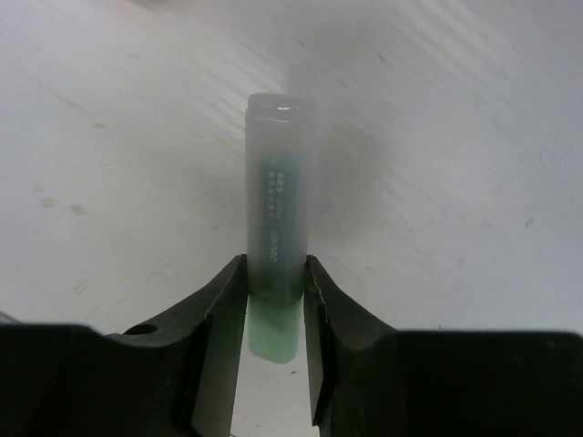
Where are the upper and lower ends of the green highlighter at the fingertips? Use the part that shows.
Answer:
(x=278, y=94) and (x=271, y=362)
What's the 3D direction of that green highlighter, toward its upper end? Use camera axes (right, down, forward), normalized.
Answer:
[0.04, -0.92, -0.38]
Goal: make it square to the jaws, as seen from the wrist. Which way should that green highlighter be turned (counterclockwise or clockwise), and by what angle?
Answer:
turn it counterclockwise by 2°
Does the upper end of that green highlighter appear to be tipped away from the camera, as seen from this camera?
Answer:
no
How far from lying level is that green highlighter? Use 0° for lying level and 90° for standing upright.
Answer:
6°
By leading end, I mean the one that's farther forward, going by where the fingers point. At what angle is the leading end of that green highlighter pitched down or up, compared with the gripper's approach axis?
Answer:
up by 63°
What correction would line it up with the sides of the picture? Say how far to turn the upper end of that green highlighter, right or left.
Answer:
turn it left by 1°
